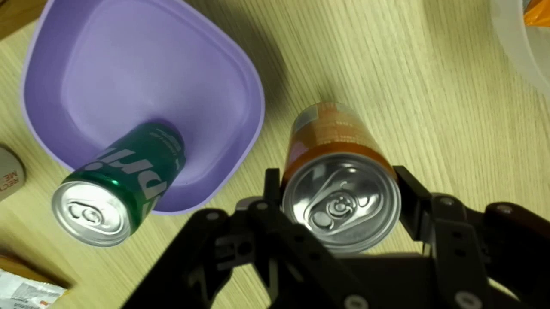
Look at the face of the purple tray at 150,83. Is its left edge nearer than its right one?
no

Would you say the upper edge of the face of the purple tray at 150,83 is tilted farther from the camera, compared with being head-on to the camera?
no

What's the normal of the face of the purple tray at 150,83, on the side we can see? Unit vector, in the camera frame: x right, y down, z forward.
[-0.07, 0.39, -0.92]

